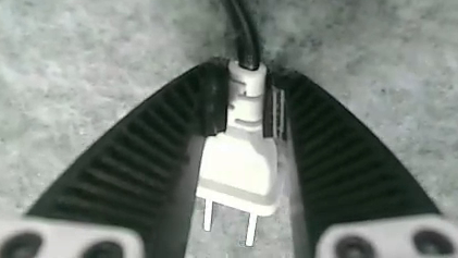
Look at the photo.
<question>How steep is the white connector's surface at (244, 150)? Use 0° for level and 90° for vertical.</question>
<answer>17°</answer>
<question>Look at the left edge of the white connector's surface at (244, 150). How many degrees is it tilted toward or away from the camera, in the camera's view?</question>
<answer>13° away</answer>
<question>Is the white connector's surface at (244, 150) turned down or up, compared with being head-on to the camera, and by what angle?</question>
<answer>39° down</answer>
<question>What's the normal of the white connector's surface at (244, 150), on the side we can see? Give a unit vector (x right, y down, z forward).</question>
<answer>(-0.20, 0.59, -0.78)</answer>
